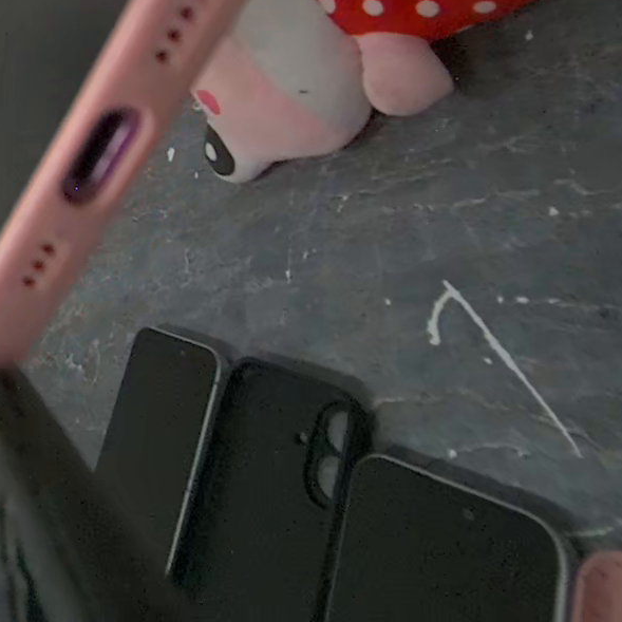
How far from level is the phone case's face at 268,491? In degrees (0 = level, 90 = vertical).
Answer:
2 deg.
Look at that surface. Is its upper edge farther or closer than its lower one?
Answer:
Farther.
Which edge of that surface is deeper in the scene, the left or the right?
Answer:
Left.
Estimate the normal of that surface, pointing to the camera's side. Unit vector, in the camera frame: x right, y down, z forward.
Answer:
[-0.65, -0.34, -0.68]
